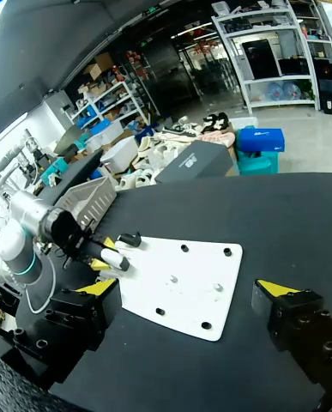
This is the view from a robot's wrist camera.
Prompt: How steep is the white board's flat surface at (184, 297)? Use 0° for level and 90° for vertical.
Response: 0°

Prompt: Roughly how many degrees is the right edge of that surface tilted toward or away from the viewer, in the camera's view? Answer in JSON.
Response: {"direction": "toward", "degrees": 25}

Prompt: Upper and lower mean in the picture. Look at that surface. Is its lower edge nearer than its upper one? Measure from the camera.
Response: Yes

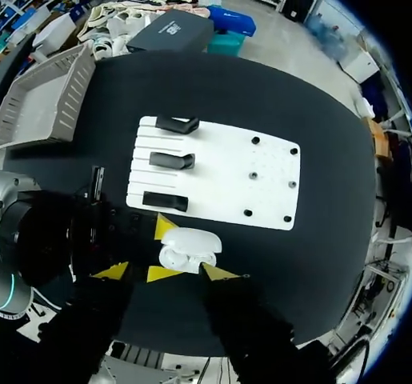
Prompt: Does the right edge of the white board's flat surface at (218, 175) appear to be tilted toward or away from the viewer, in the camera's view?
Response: Away

